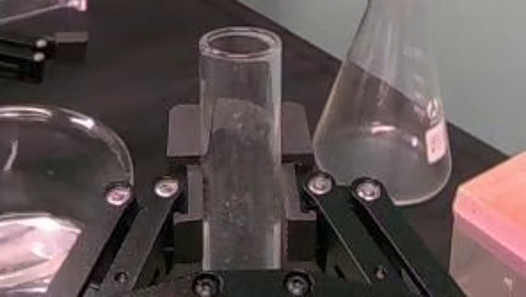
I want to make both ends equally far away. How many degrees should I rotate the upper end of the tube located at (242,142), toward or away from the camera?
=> Turn it 14° away from the camera.
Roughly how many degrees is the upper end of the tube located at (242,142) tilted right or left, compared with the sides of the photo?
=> 0°.
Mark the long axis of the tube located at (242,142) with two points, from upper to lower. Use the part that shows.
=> (242,27) and (242,270)
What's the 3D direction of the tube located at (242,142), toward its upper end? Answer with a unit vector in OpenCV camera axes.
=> [0.02, -0.97, -0.24]
